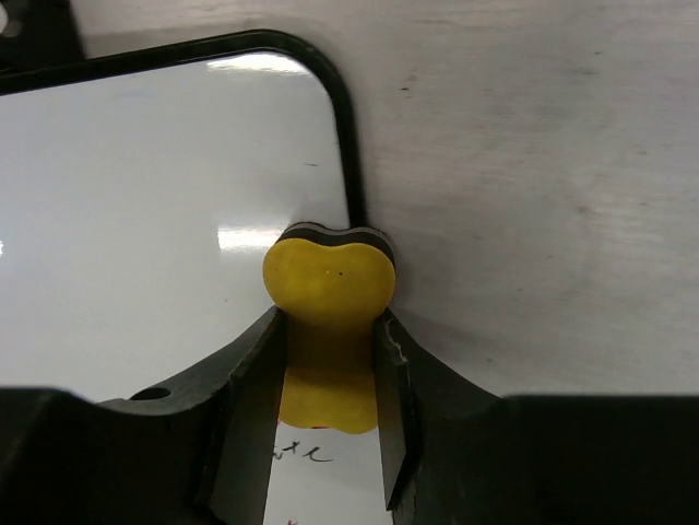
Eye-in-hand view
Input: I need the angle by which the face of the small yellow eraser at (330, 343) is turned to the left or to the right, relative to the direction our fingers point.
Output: 4° left
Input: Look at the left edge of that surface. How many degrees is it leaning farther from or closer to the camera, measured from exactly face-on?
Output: 7° farther
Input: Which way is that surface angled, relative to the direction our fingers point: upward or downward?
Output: up
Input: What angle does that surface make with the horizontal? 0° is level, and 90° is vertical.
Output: 18°
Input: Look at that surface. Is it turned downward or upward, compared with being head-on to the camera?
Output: down
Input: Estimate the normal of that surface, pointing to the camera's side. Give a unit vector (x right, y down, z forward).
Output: x=-0.06, y=0.36, z=-0.93
